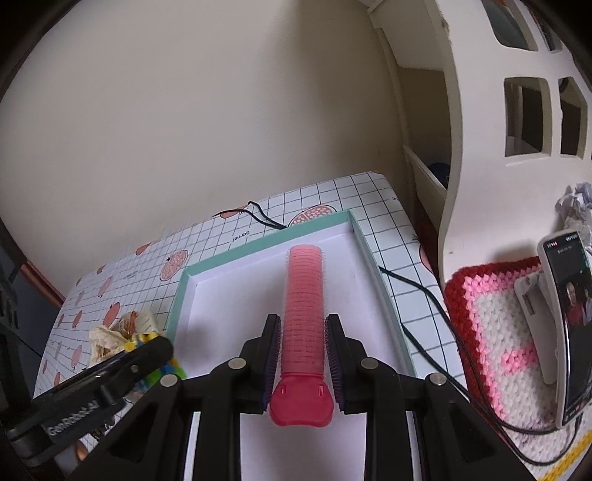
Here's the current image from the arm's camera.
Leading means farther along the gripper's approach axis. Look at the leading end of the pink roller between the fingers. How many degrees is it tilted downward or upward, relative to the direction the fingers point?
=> Up by 33 deg.
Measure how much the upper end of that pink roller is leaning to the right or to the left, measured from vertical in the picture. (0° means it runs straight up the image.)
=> Right by 2 deg.
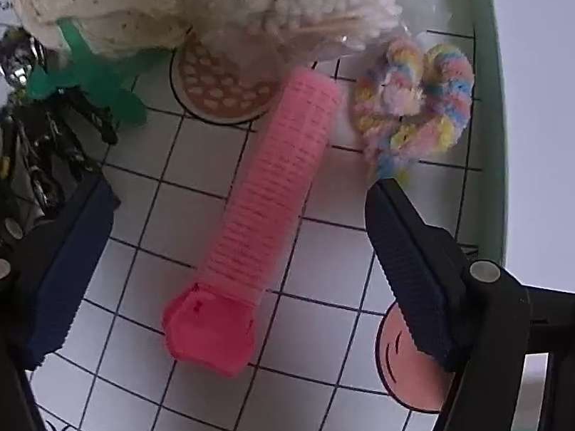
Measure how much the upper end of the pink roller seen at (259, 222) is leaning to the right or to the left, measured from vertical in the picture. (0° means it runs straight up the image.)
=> Right by 23 deg.
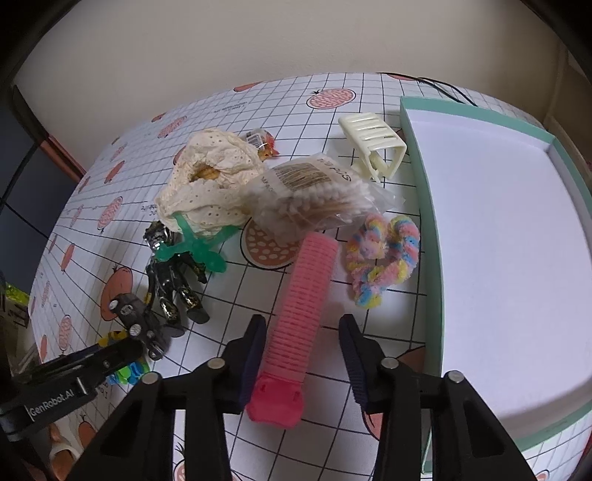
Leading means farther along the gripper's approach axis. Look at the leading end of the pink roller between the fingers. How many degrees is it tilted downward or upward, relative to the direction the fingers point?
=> Up by 52 deg.
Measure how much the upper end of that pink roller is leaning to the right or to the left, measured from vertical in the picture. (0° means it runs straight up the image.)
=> Right by 16 deg.
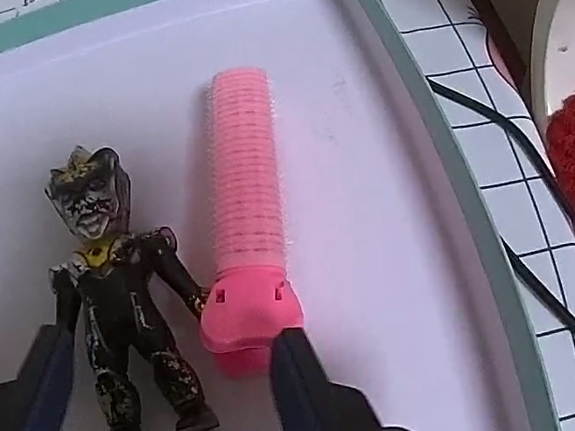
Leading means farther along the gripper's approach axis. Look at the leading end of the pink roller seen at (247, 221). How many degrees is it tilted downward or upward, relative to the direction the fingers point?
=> Up by 41 deg.
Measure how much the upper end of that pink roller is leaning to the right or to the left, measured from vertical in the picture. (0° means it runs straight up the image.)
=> Left by 2 deg.
